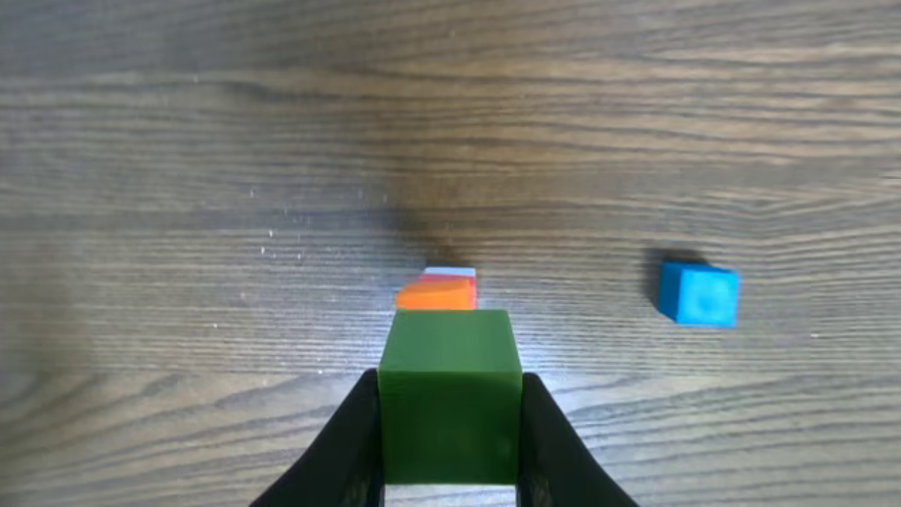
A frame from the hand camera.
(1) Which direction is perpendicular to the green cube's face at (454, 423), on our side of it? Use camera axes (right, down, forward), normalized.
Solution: (-0.01, 0.10, -0.99)
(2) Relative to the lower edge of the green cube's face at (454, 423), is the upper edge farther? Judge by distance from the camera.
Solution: no
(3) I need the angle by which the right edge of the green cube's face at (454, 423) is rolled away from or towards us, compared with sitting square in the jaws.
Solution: 4° away
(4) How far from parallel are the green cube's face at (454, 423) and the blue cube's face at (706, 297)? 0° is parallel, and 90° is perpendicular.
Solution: 6°
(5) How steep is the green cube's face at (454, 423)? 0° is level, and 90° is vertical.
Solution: 3°
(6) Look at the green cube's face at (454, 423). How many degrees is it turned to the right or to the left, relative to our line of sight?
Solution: 0°
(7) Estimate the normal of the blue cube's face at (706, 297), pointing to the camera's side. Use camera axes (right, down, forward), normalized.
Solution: (-0.11, 0.07, -0.99)
